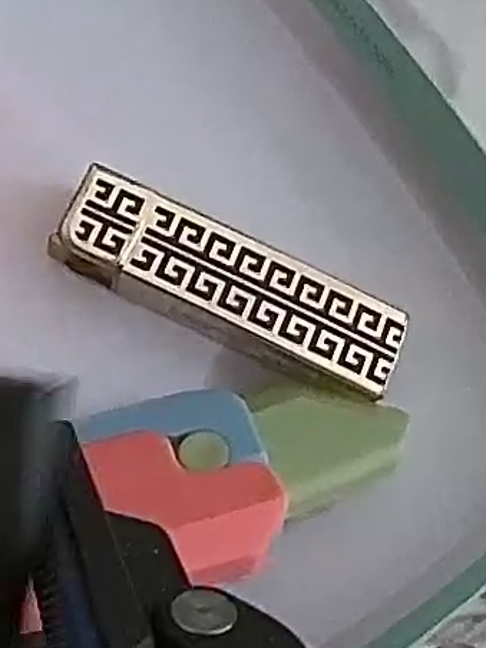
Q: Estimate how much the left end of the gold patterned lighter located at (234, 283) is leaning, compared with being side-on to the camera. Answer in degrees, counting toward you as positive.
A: 3
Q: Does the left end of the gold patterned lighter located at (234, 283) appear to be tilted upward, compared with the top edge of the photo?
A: yes
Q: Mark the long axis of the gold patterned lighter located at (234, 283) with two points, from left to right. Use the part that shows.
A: (68, 202) and (398, 366)
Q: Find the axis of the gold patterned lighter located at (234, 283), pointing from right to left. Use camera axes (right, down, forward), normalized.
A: [-0.89, -0.44, -0.09]
